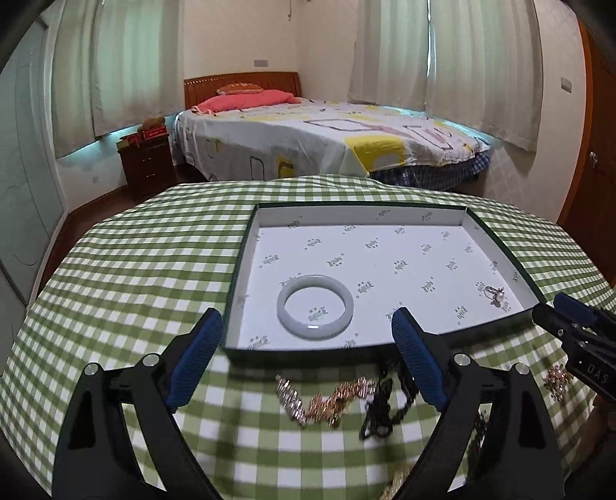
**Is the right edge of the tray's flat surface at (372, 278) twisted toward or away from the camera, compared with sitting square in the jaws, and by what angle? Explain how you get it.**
Normal (right, down, forward): [0.01, -0.78, -0.62]
Line between the fingertips: [1.00, 0.01, 0.01]
Result: 0 deg

